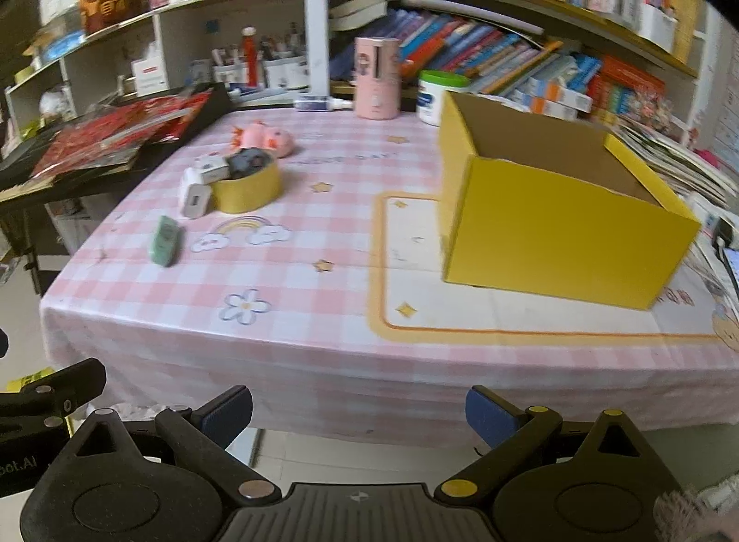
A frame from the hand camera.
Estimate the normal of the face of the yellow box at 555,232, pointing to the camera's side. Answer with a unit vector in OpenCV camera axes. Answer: [-0.11, 0.68, -0.73]
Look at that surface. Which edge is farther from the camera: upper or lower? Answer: Lower
